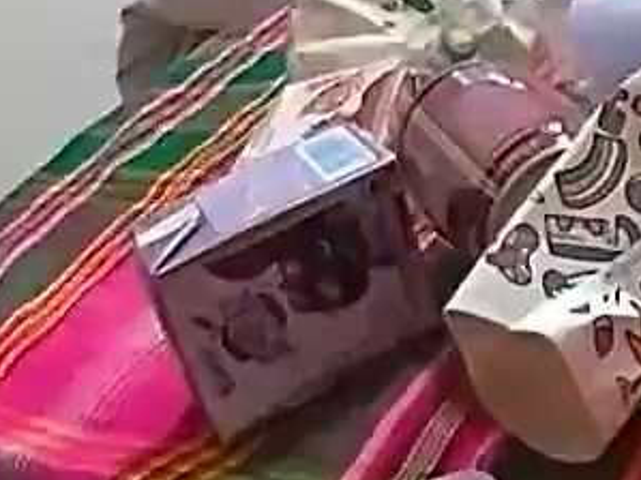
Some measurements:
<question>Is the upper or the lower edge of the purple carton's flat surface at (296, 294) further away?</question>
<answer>The lower edge.</answer>
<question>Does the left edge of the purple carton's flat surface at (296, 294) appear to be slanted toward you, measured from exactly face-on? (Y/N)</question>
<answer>Y</answer>
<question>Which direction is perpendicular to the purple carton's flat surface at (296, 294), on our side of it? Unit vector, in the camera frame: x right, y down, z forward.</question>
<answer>x=0.30, y=0.34, z=-0.89</answer>
